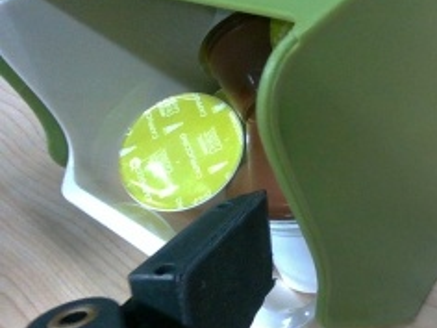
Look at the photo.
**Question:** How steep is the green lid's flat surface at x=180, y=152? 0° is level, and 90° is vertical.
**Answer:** 29°

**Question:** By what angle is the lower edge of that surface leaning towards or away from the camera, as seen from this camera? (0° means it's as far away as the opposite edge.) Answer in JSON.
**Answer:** {"direction": "towards", "degrees": 18}

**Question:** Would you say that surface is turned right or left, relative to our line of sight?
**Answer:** left

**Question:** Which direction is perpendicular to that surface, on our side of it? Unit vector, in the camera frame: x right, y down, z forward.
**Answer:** (-0.42, -0.25, -0.87)

